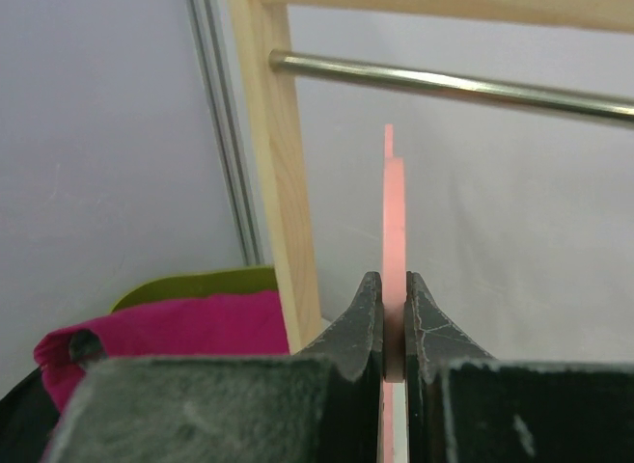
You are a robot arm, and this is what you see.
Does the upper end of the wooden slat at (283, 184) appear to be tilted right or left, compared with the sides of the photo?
left
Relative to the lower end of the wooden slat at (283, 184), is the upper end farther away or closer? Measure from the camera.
closer
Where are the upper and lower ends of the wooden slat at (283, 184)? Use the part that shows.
(255, 0) and (310, 349)
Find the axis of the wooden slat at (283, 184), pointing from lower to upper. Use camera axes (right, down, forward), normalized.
[-0.10, -0.87, -0.48]
